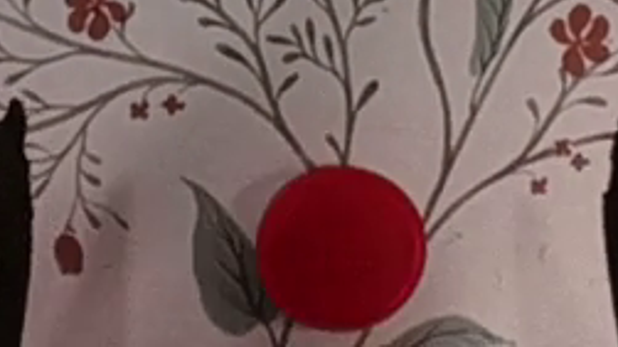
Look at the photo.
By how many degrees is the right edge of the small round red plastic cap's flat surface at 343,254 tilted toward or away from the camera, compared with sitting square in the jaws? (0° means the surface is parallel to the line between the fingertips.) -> 6° away
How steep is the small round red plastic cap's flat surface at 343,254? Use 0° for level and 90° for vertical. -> 2°
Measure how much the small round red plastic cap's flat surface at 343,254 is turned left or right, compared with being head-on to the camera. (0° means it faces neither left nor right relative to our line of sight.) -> 8° right
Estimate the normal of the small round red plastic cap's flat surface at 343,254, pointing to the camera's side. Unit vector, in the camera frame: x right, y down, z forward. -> (0.09, -0.06, -0.99)
